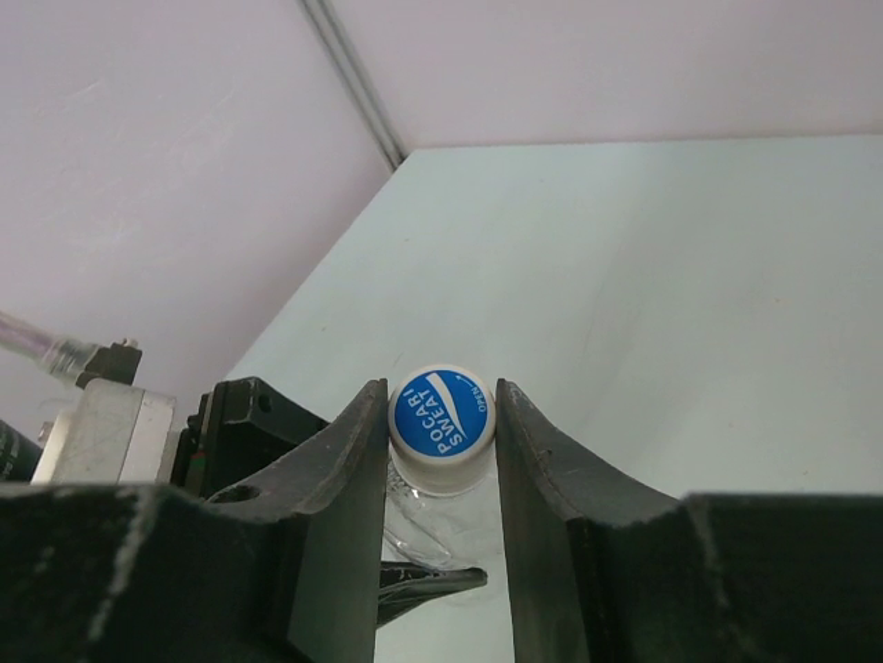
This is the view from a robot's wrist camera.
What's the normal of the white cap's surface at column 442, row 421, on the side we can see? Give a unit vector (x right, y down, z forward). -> (0.00, -0.42, -0.91)
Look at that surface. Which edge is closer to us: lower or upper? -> lower
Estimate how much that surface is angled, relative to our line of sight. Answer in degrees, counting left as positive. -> 0
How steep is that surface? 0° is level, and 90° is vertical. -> 29°
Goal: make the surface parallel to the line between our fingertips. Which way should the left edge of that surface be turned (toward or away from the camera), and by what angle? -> turn it away from the camera by 1°
